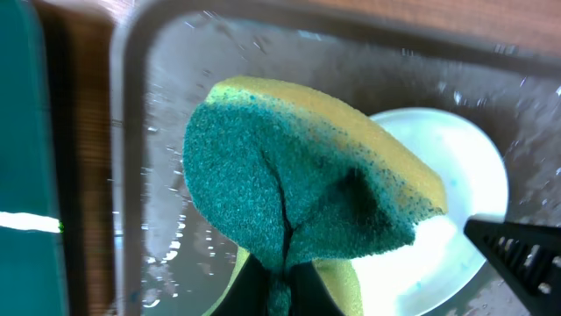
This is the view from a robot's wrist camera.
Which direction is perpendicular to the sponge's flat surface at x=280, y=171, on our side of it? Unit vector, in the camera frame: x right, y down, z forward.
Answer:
[-0.18, 0.22, -0.96]
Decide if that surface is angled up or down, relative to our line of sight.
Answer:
down
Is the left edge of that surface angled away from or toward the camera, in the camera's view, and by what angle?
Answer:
away by 11 degrees
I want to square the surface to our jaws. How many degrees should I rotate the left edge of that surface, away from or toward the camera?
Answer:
turn it toward the camera by 10 degrees
